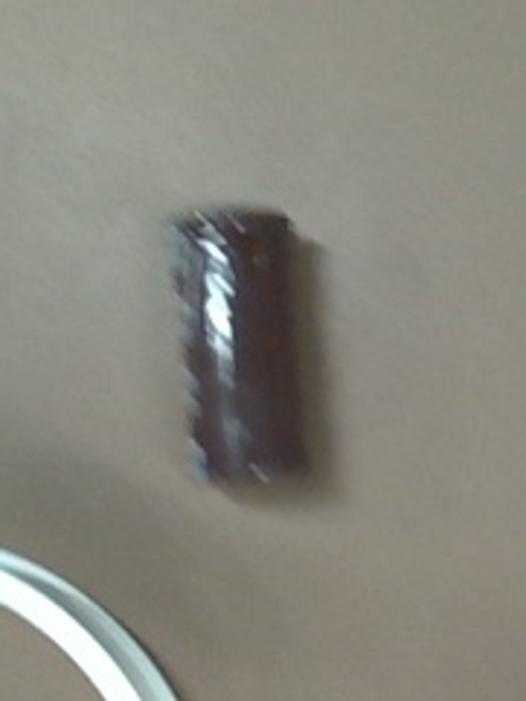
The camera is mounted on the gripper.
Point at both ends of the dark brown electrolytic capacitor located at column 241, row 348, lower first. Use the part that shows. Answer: column 255, row 483 and column 225, row 208
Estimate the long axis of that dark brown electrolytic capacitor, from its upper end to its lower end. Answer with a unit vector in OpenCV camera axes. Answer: x=0.11, y=0.98, z=-0.15
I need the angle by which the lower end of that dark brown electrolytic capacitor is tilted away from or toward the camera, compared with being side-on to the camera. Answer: toward the camera by 9°
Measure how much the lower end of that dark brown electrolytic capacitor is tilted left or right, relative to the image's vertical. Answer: right by 6°
